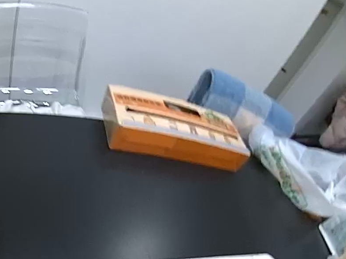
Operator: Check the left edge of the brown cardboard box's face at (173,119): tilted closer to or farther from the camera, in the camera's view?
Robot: closer
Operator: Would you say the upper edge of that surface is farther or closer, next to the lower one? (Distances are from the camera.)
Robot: farther
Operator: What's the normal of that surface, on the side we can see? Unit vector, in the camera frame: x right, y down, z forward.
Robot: x=0.46, y=-0.71, z=-0.54
